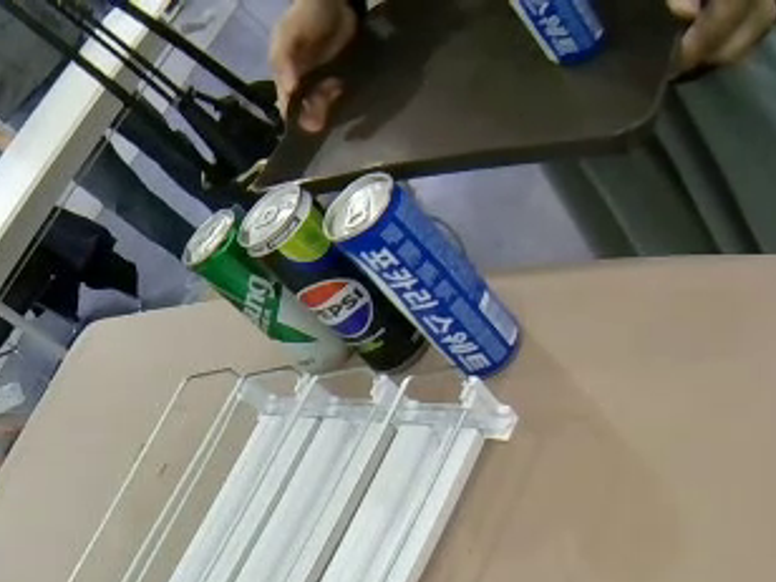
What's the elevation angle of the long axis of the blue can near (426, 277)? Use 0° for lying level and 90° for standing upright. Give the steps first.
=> Ends: upper (342, 192); lower (505, 366)
Axis, lower to upper (right, down, forward): x=-0.63, y=-0.64, z=-0.44
Up: x=-0.59, y=-0.62, z=-0.52
Result: 85°
